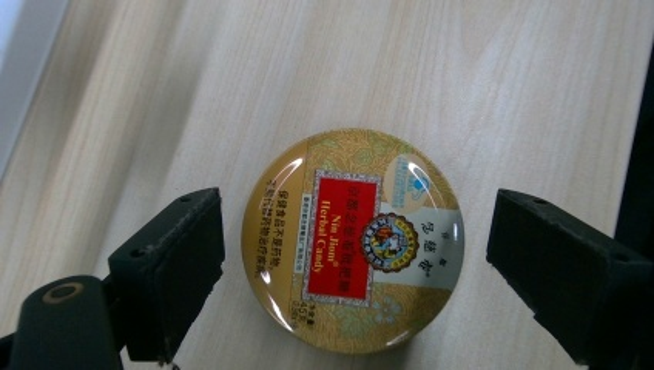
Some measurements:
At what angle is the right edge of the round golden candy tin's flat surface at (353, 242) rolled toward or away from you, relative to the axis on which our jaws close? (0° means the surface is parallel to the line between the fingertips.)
0°
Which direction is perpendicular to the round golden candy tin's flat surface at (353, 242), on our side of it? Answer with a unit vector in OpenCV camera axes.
(-0.01, -0.09, -1.00)
